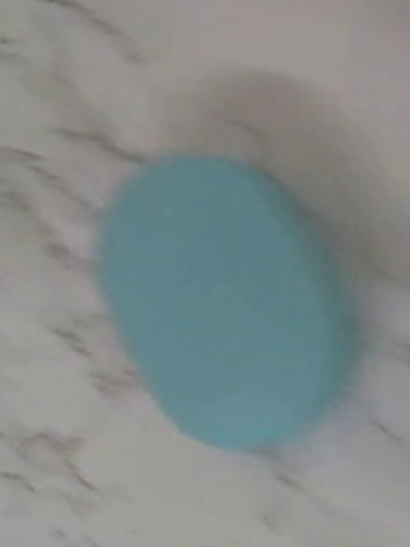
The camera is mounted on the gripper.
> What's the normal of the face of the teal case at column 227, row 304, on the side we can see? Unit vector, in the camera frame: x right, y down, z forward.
(-0.43, 0.00, -0.90)
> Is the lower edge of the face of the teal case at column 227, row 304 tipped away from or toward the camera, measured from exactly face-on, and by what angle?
Away from the camera by 2°
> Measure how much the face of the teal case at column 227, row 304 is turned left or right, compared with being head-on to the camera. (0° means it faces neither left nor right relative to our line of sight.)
Left by 24°
